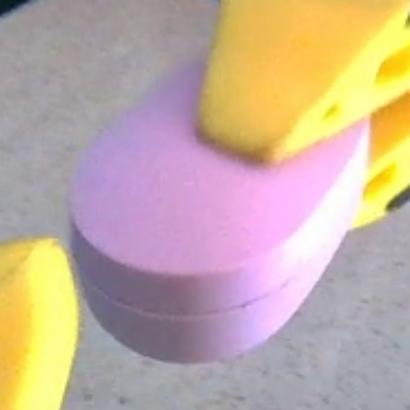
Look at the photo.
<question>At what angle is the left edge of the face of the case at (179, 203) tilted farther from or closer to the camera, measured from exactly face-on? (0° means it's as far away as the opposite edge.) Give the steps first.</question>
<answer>Normal (right, down, forward): [-0.03, -0.66, -0.75]
Result: 4° farther.</answer>
